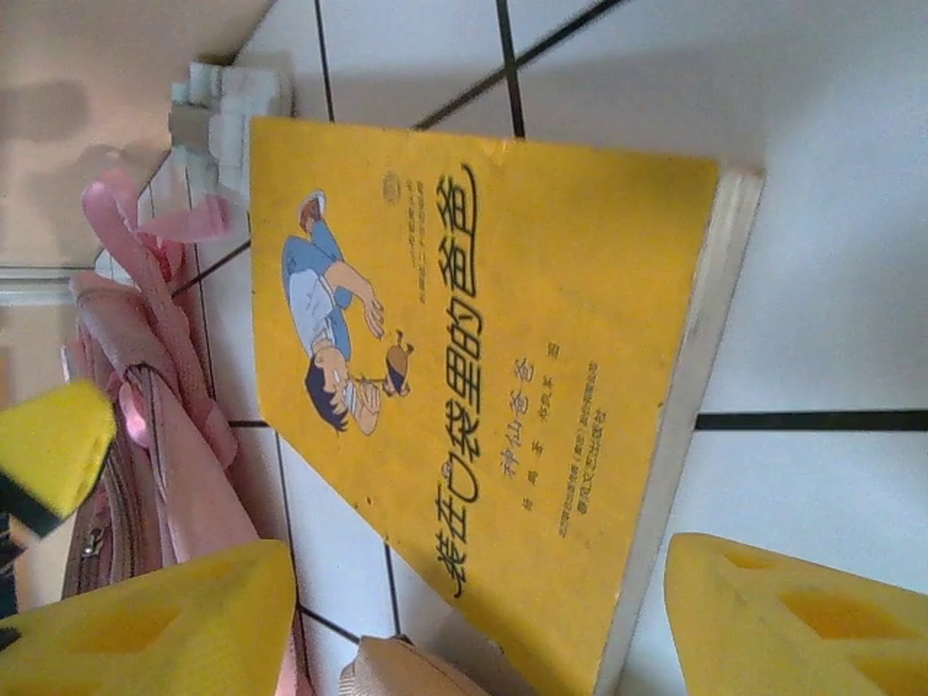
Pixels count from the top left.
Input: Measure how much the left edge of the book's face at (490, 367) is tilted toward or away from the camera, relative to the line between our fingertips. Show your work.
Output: Normal (right, down, forward): [-0.75, 0.12, -0.65]
Line between the fingertips: [1.00, -0.02, -0.01]
Result: away by 48°
